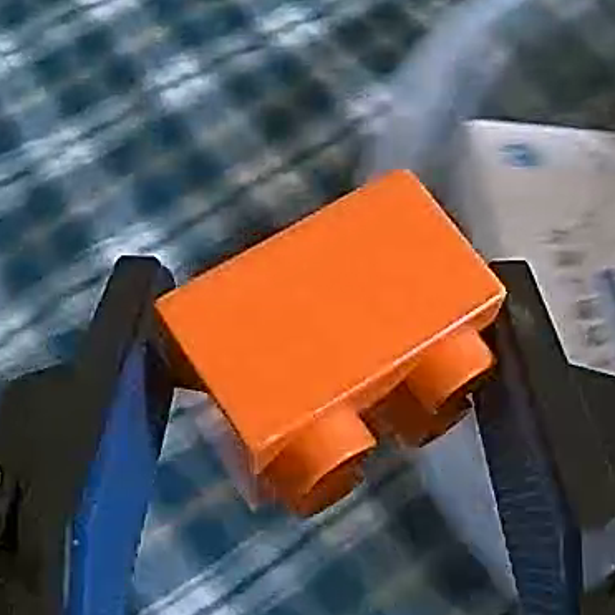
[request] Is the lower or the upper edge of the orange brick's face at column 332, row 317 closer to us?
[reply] Lower
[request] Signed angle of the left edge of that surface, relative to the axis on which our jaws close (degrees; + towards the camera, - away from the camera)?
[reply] -2
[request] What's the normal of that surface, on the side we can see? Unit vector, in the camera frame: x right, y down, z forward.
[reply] (-0.03, -0.50, -0.86)
